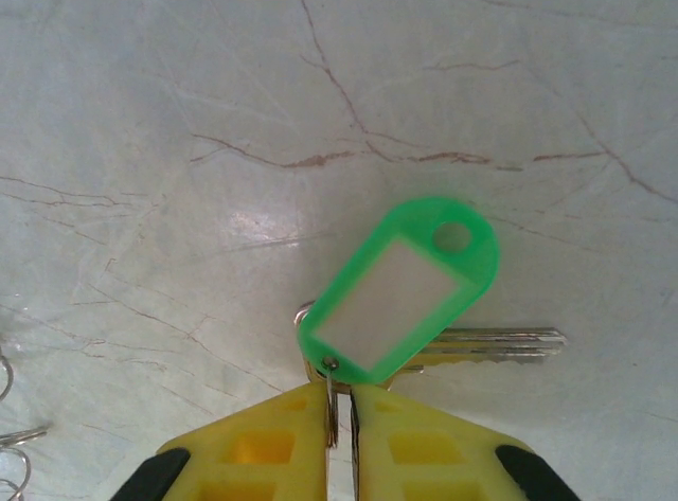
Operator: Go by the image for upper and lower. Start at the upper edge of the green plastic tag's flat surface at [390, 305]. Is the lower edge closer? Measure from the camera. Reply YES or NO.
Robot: NO
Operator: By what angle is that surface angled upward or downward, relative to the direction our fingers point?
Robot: 0°
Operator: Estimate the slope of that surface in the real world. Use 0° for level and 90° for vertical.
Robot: 3°
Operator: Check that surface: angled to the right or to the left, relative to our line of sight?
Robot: left
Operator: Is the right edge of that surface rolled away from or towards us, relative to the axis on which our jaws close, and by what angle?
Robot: towards by 15°
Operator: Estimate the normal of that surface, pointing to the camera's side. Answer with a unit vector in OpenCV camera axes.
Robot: x=-0.25, y=0.44, z=-0.86
